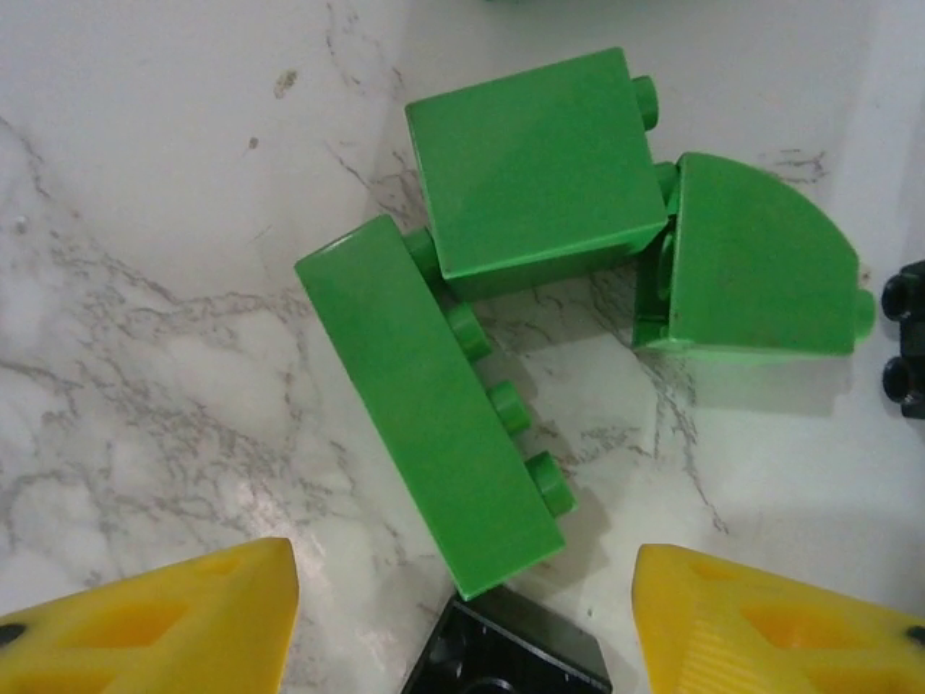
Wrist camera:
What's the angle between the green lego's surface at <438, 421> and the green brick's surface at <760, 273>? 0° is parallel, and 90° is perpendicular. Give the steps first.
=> Normal (right, down, forward): x=-0.10, y=-0.06, z=-0.99
Other normal: x=-0.11, y=-0.06, z=-0.99
Result: 0 degrees
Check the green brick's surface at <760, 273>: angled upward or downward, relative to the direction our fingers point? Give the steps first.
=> Normal (right, down, forward): x=-0.11, y=-0.06, z=-0.99
Fingers: x=0.01, y=-0.41, z=0.91
Result: Up
